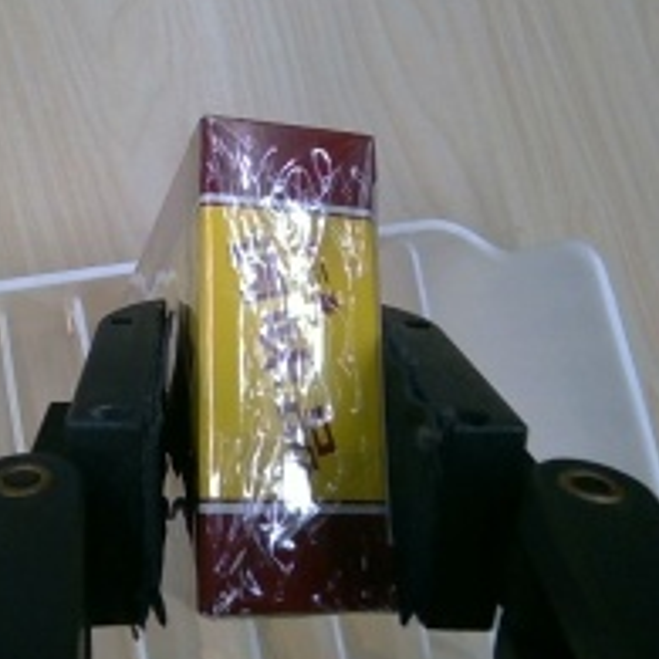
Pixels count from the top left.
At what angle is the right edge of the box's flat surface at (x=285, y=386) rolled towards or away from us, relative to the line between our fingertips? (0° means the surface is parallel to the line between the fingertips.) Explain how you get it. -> Normal (right, down, forward): [0.35, -0.16, -0.92]
Line between the fingertips: [0.98, 0.00, 0.19]
Result: 9° away.
